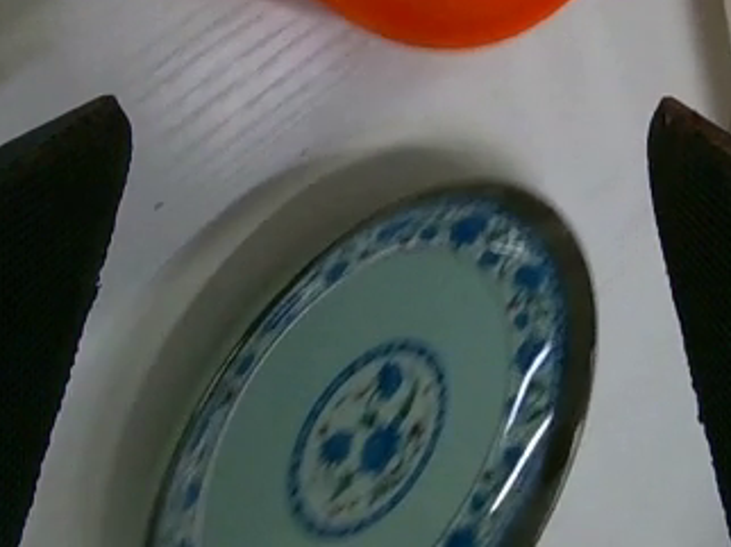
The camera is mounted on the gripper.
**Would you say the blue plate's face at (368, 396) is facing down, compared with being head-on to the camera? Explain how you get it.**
Normal (right, down, forward): x=0.62, y=0.39, z=-0.68
Result: Yes.

